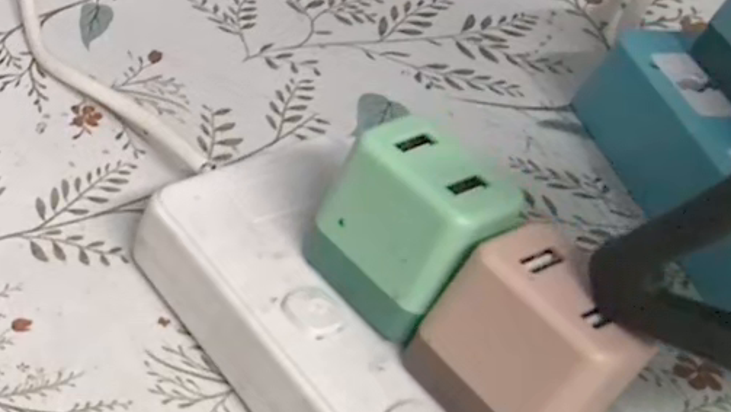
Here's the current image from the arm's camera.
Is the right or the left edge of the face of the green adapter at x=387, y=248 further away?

The left edge

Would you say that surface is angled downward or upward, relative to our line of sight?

Downward

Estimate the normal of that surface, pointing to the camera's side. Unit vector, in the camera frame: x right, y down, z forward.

[-0.66, 0.28, -0.70]

